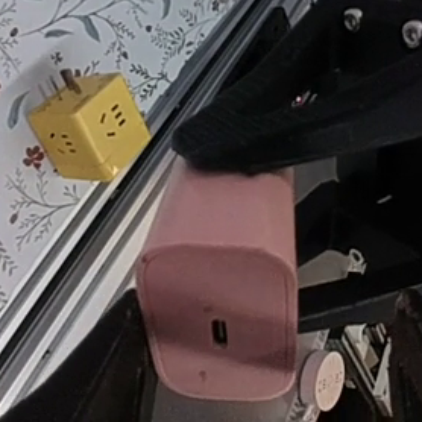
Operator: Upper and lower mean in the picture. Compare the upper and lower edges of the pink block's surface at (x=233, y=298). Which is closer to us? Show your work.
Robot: Normal (right, down, forward): [-0.12, 0.55, -0.83]
Result: upper
